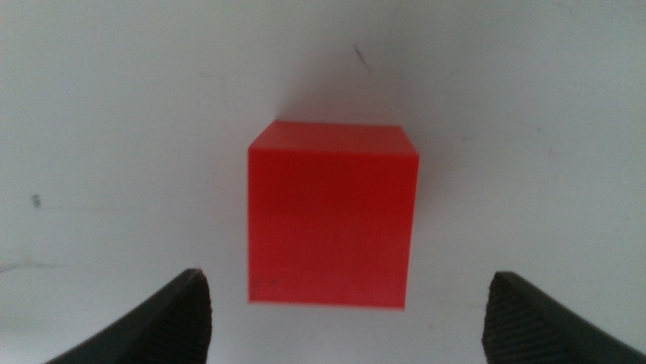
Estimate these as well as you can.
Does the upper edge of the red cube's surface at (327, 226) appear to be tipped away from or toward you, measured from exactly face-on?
Toward

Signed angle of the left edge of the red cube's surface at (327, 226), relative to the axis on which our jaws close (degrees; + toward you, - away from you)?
-2

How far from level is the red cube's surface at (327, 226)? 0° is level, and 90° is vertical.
2°

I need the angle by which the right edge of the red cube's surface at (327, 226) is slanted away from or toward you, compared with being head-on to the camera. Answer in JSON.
{"direction": "toward", "degrees": 2}

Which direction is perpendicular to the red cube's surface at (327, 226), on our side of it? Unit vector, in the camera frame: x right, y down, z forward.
(-0.04, 0.26, -0.97)

